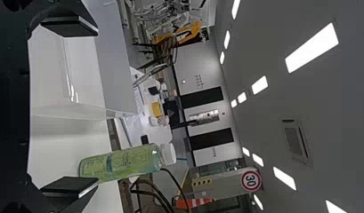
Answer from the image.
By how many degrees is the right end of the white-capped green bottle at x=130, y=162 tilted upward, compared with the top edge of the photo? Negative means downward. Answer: 11
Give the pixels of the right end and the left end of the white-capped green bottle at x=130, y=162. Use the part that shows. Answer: x=175, y=154 and x=78, y=172
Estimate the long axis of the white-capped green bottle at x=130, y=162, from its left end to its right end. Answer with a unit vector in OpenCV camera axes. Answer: (0.98, -0.18, 0.00)
